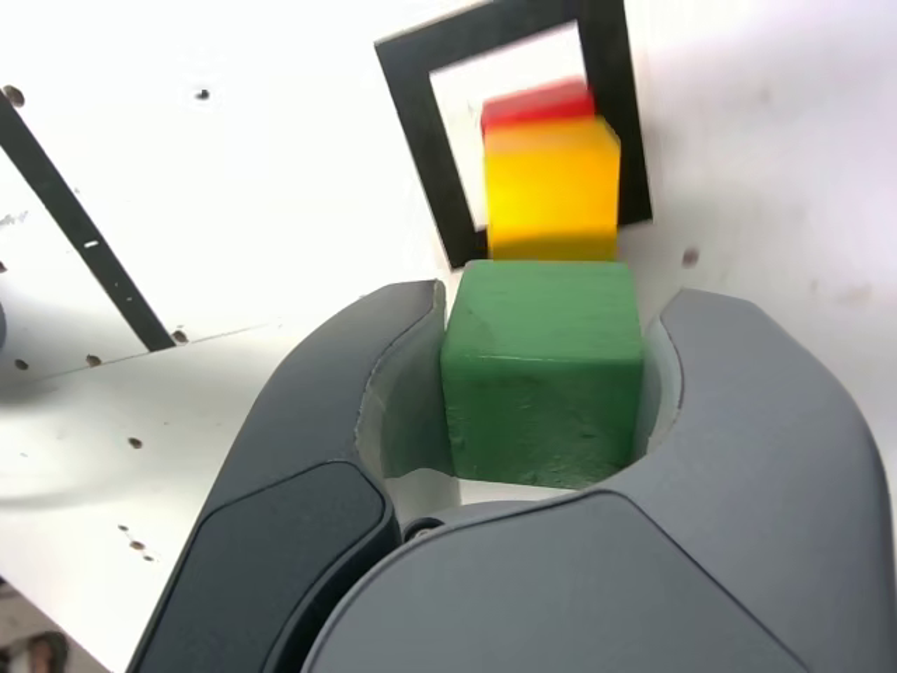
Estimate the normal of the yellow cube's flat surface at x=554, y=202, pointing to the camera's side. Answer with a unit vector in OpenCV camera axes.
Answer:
[-0.13, 0.47, -0.87]
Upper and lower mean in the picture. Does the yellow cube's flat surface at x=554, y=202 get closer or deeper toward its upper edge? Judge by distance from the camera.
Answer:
Closer.
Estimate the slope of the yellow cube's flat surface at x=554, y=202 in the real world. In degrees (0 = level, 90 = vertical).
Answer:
4°.
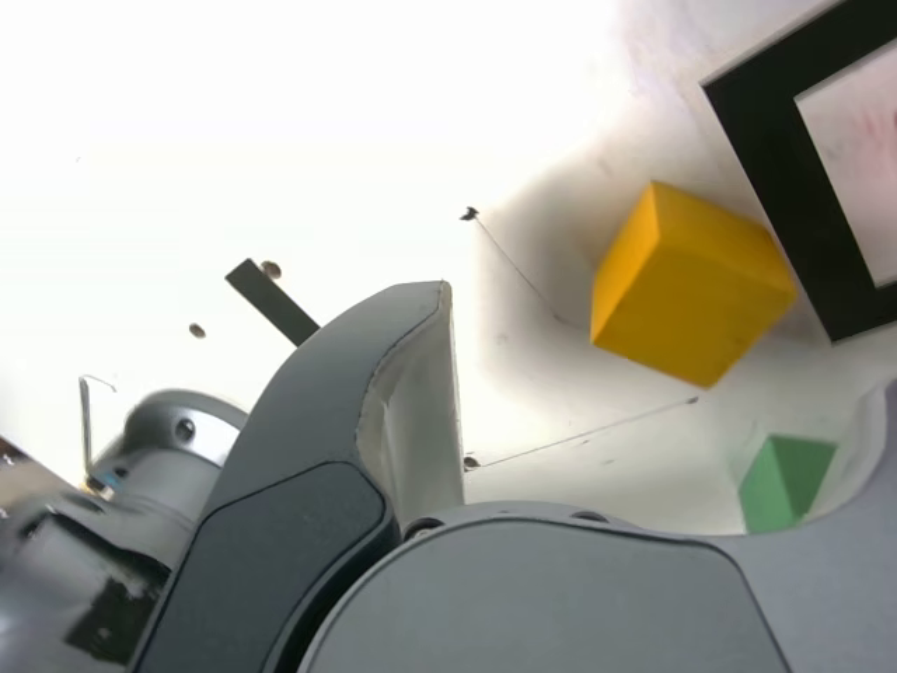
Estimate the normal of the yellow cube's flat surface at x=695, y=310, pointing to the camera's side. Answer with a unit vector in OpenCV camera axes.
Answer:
[-0.22, 0.60, -0.77]
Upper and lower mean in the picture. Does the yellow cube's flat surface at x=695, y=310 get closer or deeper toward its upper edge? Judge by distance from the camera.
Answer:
Closer.
